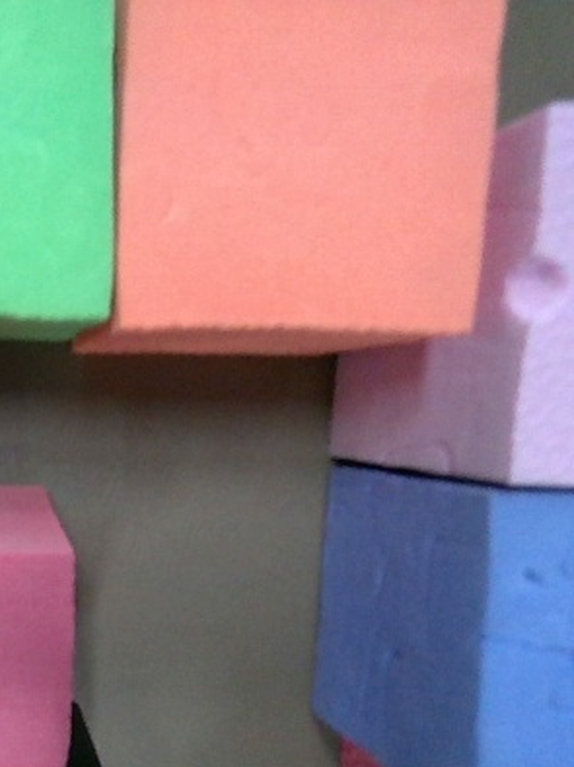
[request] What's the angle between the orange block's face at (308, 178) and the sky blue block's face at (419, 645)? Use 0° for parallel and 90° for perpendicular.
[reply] 90°
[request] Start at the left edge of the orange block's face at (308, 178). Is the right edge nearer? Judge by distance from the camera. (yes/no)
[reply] No
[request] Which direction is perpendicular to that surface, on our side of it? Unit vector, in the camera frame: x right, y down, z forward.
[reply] x=0.39, y=0.01, z=-0.92
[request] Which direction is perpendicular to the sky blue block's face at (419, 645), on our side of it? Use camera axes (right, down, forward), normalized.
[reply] x=-0.92, y=-0.05, z=-0.39
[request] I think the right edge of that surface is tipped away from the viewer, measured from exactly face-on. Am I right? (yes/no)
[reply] No
